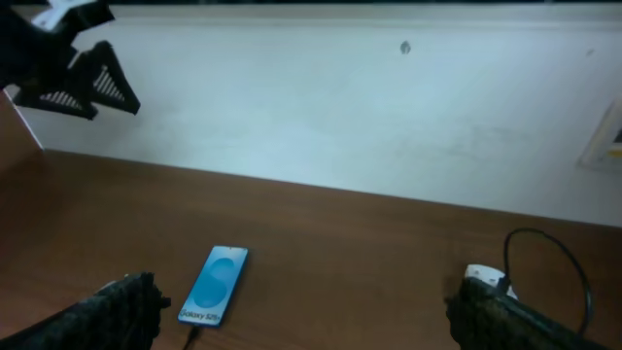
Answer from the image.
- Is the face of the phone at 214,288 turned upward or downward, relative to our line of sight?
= upward
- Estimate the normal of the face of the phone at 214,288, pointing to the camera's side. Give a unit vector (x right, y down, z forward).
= x=-0.03, y=-0.82, z=-0.58
